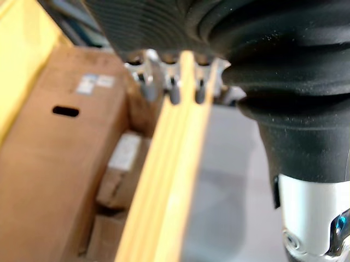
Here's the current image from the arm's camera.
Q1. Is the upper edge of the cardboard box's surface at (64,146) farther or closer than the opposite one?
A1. Farther

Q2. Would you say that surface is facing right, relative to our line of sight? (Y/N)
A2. N

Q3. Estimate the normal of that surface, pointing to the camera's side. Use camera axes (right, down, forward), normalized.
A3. (-0.08, -0.32, -0.95)

